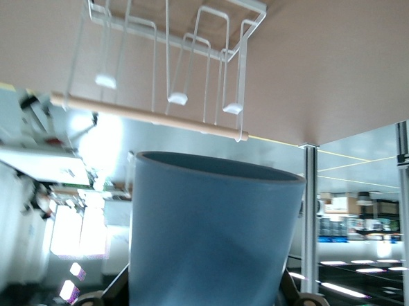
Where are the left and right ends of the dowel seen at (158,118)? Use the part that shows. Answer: (49,96) and (249,137)
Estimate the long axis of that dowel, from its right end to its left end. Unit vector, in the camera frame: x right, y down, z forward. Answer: (-0.93, -0.15, -0.33)
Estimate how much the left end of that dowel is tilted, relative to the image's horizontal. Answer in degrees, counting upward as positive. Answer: 12
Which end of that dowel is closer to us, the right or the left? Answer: The left end
